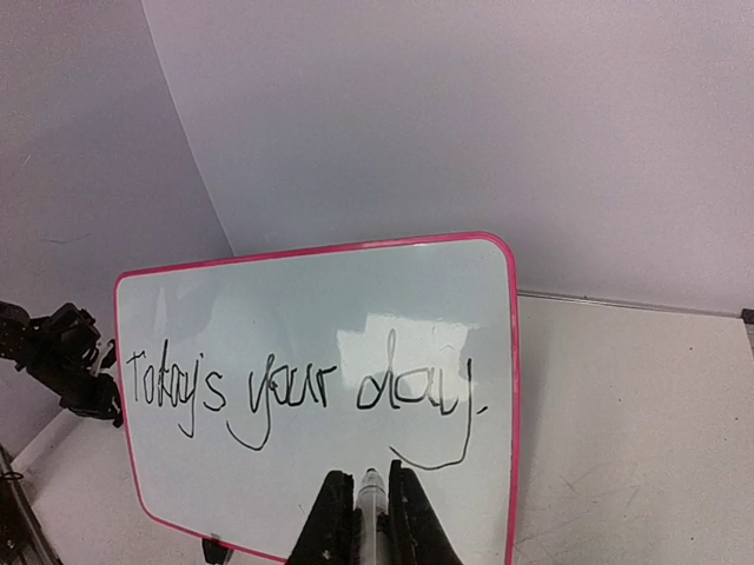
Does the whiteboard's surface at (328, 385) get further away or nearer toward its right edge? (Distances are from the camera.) nearer
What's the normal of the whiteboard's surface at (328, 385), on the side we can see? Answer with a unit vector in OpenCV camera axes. [-0.30, -0.04, -0.95]
